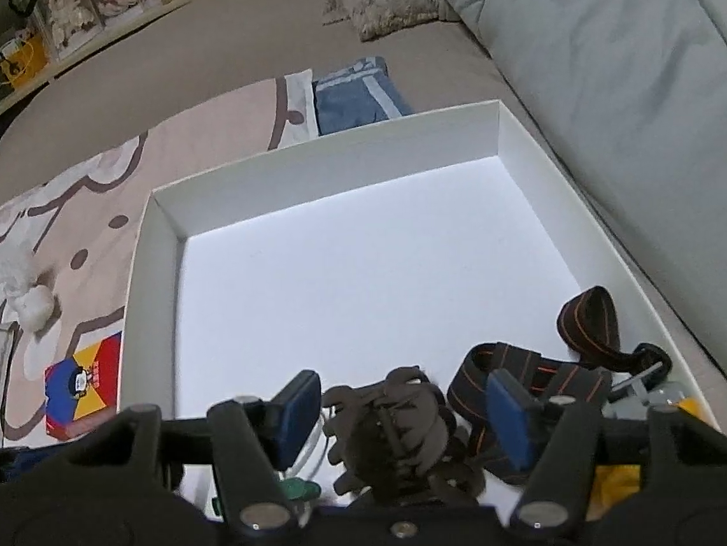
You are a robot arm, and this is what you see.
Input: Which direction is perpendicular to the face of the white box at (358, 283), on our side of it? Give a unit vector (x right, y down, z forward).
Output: x=-0.18, y=-0.59, z=-0.78
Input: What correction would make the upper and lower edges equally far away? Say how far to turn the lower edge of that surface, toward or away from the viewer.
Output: Turn it away from the viewer by 36°
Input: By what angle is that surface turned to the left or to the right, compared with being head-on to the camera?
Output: Left by 14°
